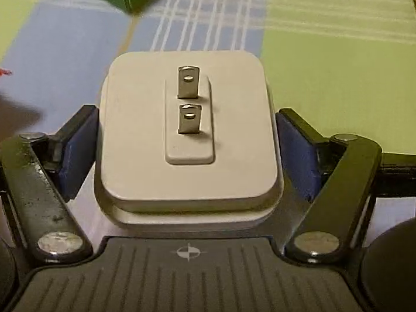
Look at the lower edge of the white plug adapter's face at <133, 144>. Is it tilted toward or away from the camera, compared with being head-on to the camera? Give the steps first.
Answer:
Normal (right, down, forward): (0.01, -0.39, -0.92)
Result: Toward the camera
